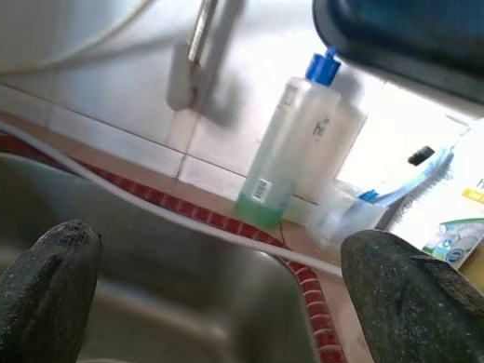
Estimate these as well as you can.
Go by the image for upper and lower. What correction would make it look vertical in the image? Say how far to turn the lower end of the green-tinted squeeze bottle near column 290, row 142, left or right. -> turn it 24° right
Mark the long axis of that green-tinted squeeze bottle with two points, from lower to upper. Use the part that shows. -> column 252, row 223 and column 332, row 48
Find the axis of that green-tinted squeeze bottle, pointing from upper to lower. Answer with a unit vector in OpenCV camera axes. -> x=-0.38, y=0.91, z=0.17
